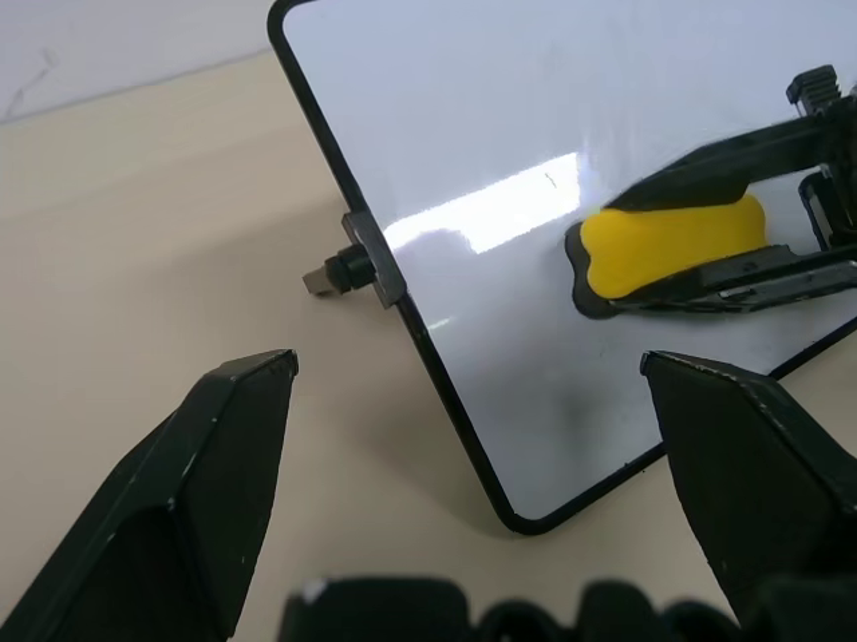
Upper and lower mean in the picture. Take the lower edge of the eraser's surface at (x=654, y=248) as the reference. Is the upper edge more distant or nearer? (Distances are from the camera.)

More distant

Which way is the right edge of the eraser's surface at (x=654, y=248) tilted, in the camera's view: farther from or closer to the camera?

Farther

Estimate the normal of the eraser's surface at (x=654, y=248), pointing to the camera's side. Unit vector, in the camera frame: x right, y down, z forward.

[0.09, -0.23, -0.97]

